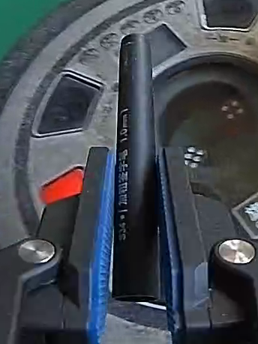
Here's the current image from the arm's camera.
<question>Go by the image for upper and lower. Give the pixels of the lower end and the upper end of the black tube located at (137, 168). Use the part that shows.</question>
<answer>(134, 301) and (139, 34)</answer>
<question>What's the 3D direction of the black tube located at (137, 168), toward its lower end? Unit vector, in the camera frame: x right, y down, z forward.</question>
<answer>[-0.03, 0.84, -0.54]</answer>
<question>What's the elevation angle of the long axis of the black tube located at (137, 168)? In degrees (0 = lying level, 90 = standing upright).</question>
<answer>4 degrees.</answer>
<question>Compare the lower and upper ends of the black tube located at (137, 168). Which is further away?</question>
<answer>Upper.</answer>
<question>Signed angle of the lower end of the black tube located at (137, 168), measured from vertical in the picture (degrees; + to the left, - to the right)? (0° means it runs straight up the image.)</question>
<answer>1</answer>
